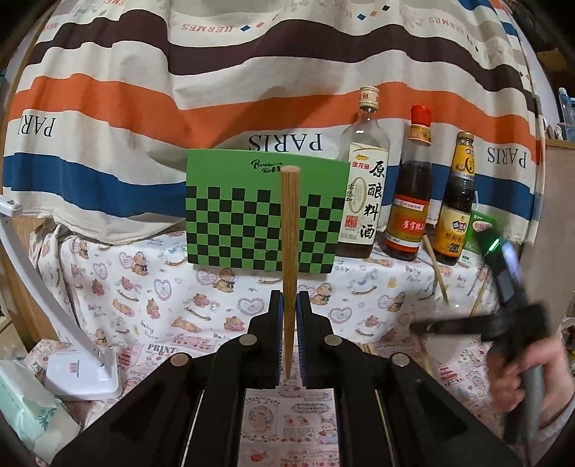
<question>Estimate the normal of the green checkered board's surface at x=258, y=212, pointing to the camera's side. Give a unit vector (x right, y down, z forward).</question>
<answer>(0.07, 0.33, -0.94)</answer>
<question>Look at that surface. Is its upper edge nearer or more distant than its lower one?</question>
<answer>Nearer.</answer>
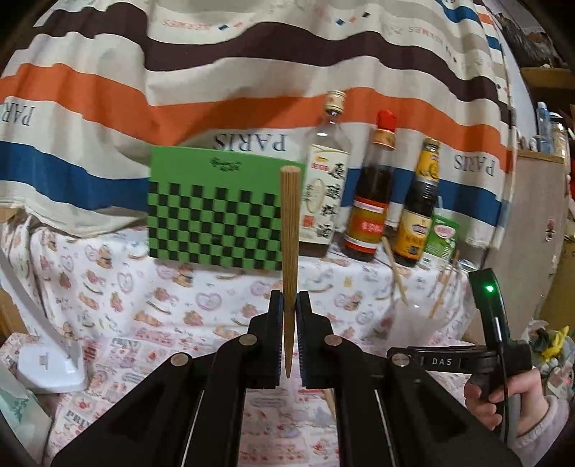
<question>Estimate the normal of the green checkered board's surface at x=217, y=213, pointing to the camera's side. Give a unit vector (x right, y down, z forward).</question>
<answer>(0.20, 0.33, -0.92)</answer>
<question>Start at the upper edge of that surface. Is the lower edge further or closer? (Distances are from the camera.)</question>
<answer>Further.</answer>
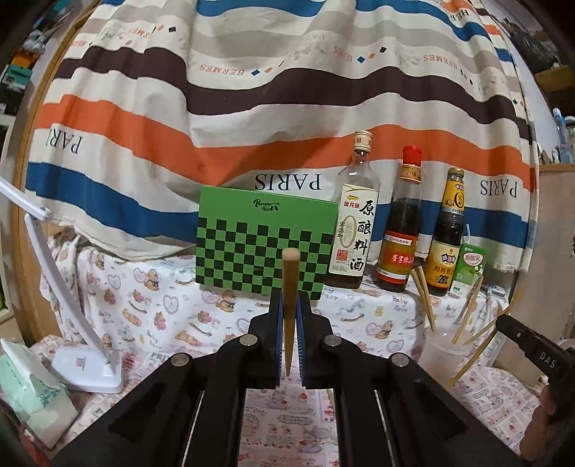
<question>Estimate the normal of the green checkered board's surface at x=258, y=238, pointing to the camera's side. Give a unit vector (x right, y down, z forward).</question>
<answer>(0.02, 0.19, -0.98)</answer>
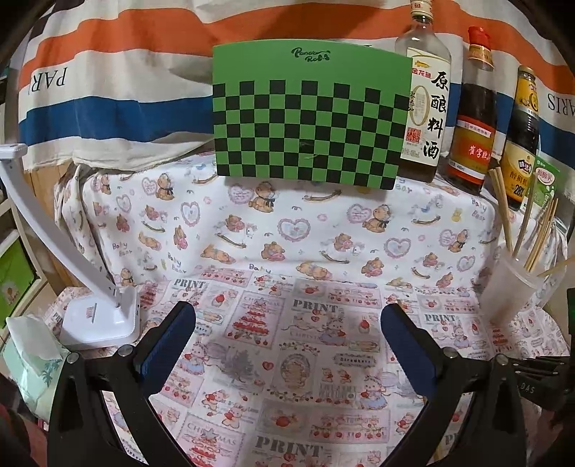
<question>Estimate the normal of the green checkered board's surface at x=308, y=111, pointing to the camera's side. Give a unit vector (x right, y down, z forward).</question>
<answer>(-0.12, 0.57, -0.81)</answer>
